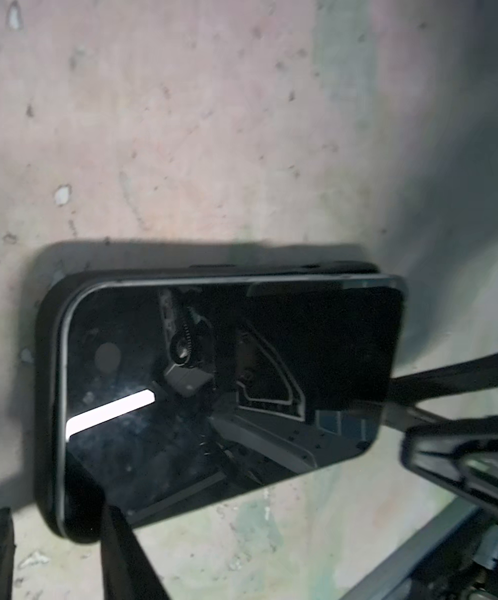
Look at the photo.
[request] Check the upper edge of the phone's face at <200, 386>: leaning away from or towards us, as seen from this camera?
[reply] towards
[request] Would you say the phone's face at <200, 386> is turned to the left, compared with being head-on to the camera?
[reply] no
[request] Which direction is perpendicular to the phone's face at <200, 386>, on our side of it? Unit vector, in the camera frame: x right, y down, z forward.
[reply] [0.76, 0.14, -0.64]
